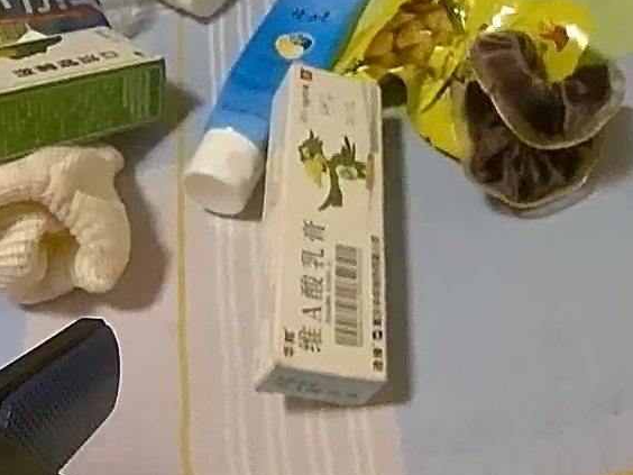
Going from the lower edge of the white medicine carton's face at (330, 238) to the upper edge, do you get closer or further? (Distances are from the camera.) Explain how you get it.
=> Normal (right, down, forward): [0.35, -0.46, -0.82]
Result: further
